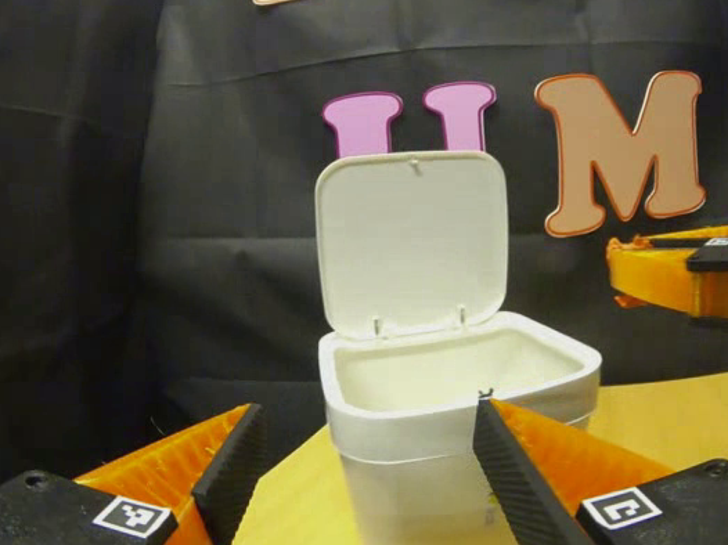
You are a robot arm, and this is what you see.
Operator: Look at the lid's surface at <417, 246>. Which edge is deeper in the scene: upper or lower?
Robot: Lower
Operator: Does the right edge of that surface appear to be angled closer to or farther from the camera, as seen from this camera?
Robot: Farther
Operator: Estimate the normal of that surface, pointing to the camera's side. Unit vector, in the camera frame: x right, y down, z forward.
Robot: [0.16, 0.30, -0.94]
